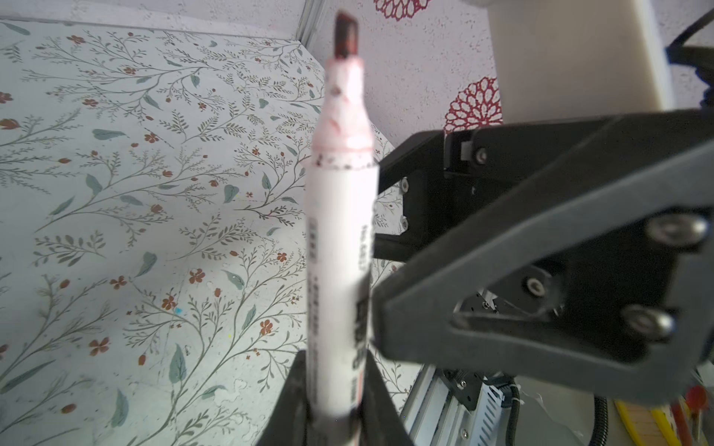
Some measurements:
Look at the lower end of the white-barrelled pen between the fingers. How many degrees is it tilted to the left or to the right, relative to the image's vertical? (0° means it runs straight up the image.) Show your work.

Ends: lower (333, 445); upper (343, 12)
Result: To the left by 1°

